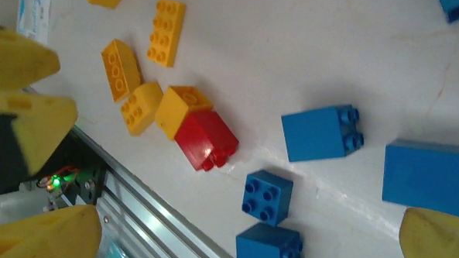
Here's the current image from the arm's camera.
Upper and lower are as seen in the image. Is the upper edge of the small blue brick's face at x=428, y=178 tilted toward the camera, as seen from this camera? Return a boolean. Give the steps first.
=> Normal (right, down, forward): (-0.63, 0.09, -0.77)
Result: true
